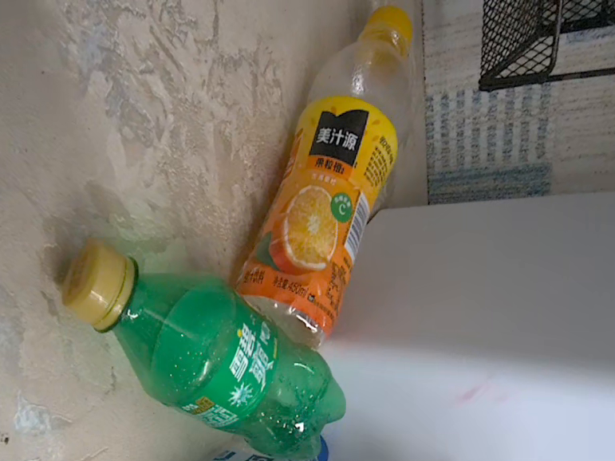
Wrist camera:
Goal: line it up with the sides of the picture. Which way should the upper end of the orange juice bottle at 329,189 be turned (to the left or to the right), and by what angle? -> turn it to the left by 22°
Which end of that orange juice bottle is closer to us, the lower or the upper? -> the lower end
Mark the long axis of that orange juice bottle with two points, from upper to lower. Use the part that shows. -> 401,8 and 272,330
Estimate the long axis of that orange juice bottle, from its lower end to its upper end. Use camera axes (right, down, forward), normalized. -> (0.32, -0.72, 0.62)
